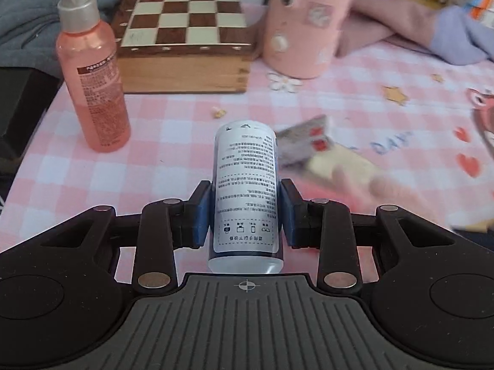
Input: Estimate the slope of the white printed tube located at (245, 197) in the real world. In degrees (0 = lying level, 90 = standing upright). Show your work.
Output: Ends: upper (243, 120); lower (246, 274)
Axis, lower to upper (right, down, forward): [-0.02, -0.88, 0.47]
Up: [0.12, -0.51, -0.85]
Result: 3°
